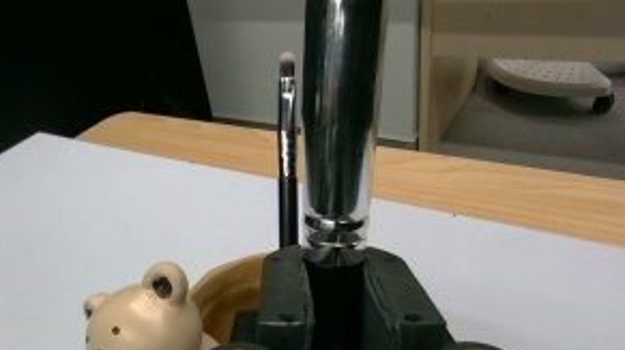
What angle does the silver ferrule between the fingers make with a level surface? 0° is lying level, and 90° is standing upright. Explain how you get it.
Ends: lower [332, 263]; upper [347, 0]
Axis, upper to lower (right, down, forward): [-0.03, 0.96, 0.29]
Up: [-0.12, -0.85, -0.52]
Result: 73 deg.

